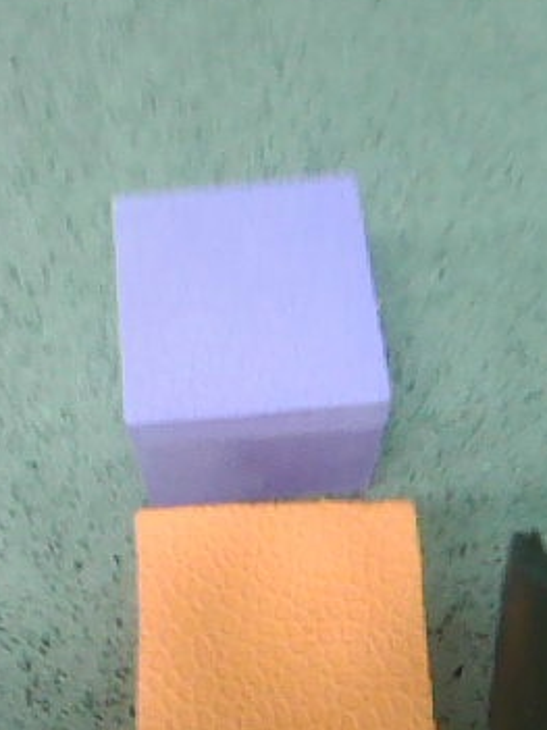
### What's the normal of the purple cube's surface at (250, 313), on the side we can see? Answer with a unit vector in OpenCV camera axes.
x=0.00, y=-0.43, z=-0.90

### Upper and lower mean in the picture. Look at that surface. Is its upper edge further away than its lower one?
yes

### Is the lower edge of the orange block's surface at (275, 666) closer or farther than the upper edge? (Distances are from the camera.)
closer

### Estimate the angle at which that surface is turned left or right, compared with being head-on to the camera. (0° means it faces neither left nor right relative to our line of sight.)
0°

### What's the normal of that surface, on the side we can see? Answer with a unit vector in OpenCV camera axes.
x=0.00, y=-0.46, z=-0.89

